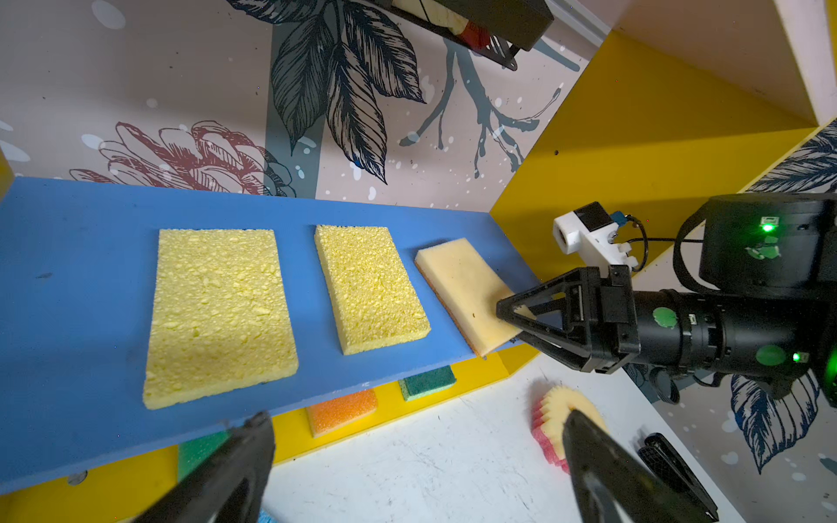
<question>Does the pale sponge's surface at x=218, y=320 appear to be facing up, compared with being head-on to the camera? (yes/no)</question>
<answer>Yes</answer>
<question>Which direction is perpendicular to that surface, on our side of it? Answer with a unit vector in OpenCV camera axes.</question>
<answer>[0.40, -0.65, -0.65]</answer>
